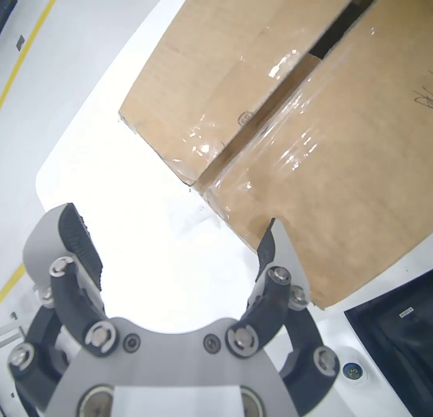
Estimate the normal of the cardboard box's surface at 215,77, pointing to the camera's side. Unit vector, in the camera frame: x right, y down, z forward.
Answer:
x=-0.28, y=-0.02, z=-0.96
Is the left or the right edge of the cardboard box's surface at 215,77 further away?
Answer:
The left edge
